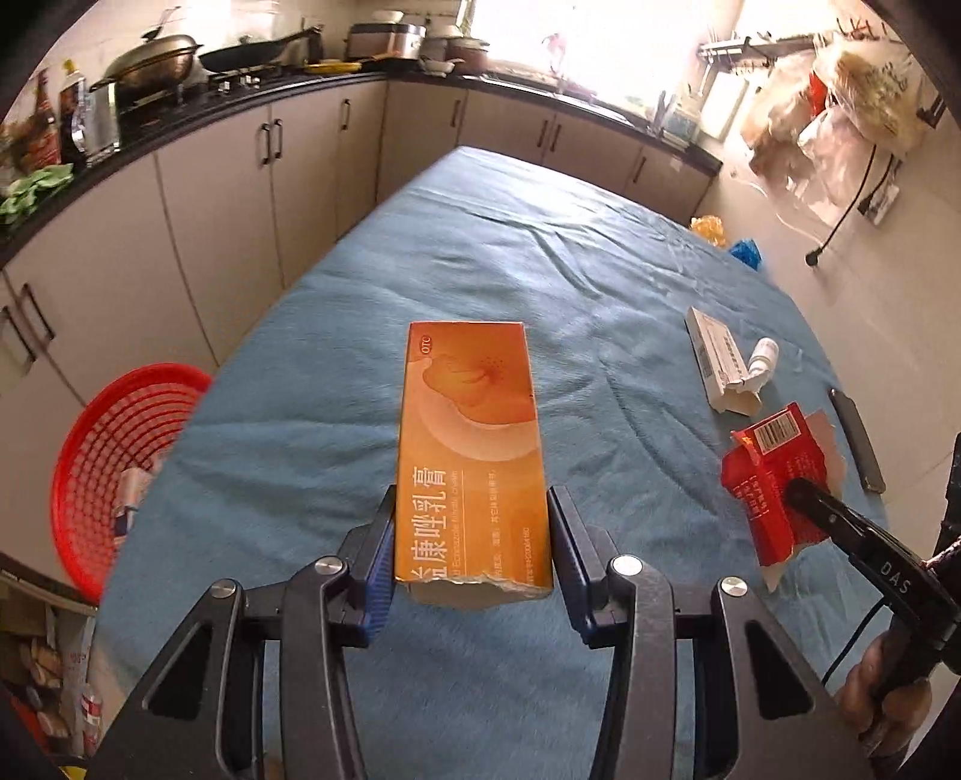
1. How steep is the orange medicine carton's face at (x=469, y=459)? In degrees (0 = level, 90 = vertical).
8°.
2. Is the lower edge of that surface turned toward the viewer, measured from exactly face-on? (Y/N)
Y
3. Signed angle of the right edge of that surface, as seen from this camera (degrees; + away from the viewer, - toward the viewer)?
5
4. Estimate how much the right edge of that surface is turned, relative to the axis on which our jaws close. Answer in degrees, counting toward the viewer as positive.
-5
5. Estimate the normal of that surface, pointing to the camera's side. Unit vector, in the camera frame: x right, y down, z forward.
x=0.10, y=-0.57, z=-0.81
